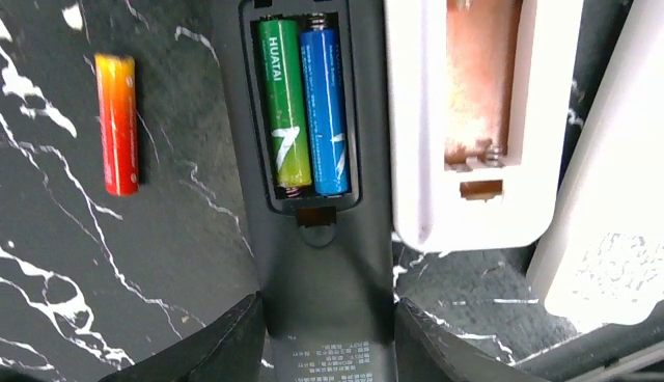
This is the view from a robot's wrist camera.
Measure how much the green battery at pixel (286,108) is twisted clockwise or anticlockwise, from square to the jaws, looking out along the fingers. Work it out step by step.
Ends: upper (278,18); lower (293,187)
Axis, lower to upper (right, down, forward): [-0.05, -0.97, -0.24]
Fingers: [0.01, -0.65, 0.76]
Result: 4 deg anticlockwise
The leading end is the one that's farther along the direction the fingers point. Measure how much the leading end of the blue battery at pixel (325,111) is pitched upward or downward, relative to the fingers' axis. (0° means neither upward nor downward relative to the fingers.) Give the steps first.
Ends: upper (316,15); lower (333,195)
Axis, lower to upper (right, down, forward): [-0.09, -0.97, -0.23]
Fingers: [0.01, -0.65, 0.76]
Result: 62 deg upward
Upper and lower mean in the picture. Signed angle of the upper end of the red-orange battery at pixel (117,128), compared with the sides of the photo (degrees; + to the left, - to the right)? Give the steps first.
Ends: upper (111,54); lower (123,195)
Result: 5
